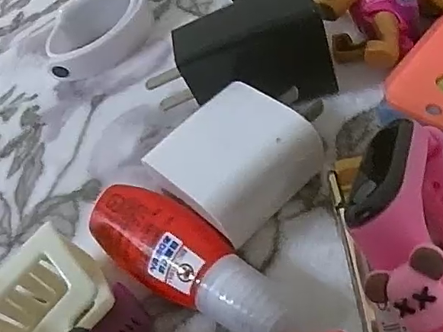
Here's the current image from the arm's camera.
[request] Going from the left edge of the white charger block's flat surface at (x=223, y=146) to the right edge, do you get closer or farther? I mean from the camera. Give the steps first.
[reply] Normal (right, down, forward): (-0.28, -0.58, -0.76)
Result: closer
